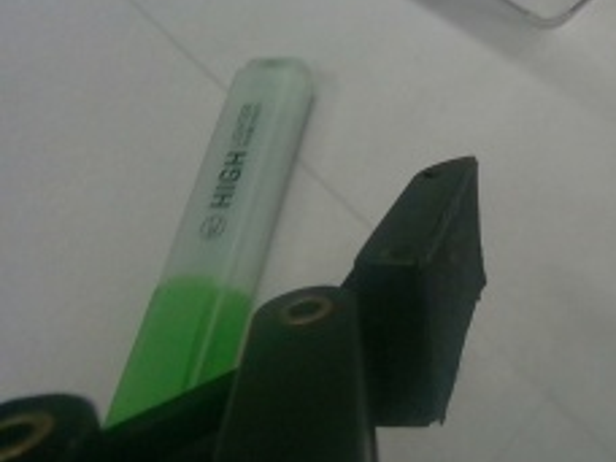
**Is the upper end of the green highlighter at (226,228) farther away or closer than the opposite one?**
Farther away

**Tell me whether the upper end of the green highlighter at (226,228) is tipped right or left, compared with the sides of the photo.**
Right

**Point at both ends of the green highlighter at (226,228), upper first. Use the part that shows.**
(286,56) and (156,427)

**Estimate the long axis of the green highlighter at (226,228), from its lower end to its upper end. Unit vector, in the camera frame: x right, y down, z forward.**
(0.21, -0.90, 0.38)

